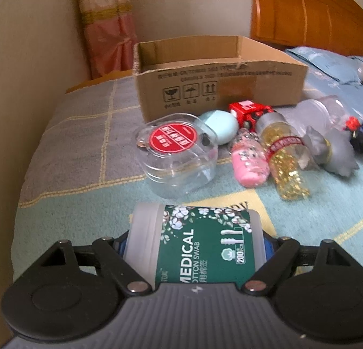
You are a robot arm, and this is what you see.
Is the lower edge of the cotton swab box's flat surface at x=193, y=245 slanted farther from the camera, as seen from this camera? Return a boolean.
false
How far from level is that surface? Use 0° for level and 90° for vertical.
3°
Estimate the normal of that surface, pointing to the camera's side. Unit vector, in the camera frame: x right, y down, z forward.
[-0.01, -0.64, -0.77]
